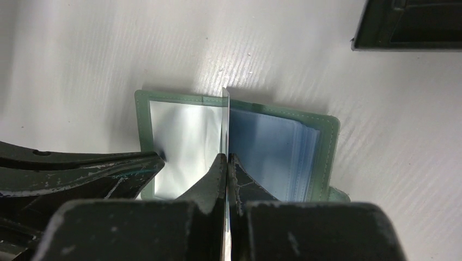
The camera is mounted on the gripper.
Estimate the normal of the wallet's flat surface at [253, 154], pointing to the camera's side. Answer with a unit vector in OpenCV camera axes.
[-0.29, 0.21, -0.93]
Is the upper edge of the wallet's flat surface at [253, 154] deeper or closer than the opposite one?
closer
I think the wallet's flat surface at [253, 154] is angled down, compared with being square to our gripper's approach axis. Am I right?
no
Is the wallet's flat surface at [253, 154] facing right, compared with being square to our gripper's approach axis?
no
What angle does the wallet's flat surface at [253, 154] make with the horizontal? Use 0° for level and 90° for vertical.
1 degree
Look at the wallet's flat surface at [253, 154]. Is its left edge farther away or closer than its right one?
farther away
